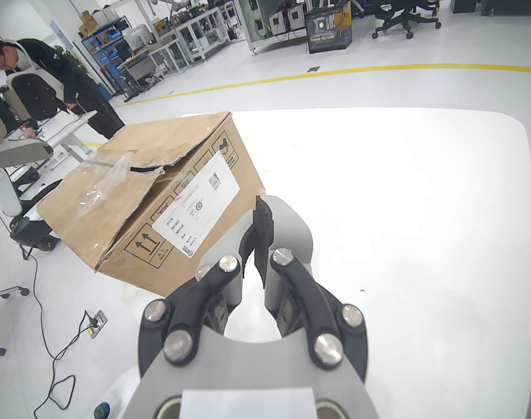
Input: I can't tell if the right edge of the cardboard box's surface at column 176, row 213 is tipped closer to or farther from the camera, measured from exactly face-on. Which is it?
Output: Farther from the camera.
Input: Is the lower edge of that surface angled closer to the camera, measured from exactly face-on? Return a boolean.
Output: False
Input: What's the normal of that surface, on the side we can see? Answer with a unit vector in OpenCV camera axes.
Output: x=0.83, y=0.18, z=-0.52
